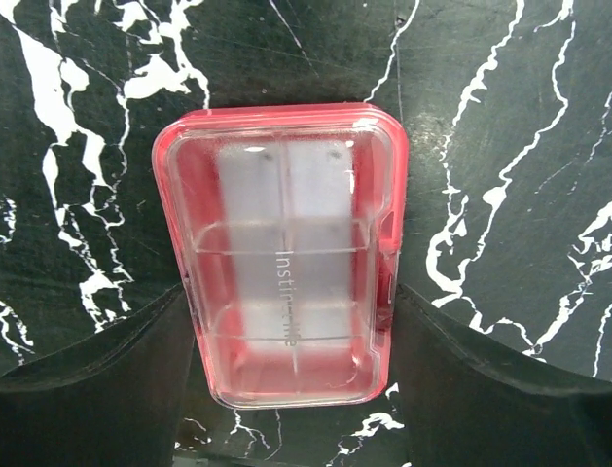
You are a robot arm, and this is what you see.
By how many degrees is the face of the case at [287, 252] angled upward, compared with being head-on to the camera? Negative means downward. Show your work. Normal (right, down, forward): (-0.03, 0.43, -0.90)
Result: -28
